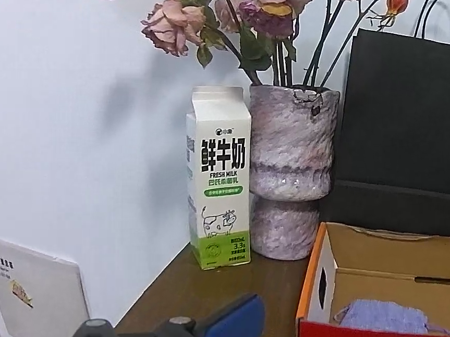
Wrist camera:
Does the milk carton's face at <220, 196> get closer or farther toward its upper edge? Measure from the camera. closer
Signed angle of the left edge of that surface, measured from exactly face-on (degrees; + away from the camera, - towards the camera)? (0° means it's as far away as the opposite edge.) -15
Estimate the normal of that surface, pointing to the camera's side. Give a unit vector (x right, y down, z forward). x=0.26, y=0.23, z=-0.94
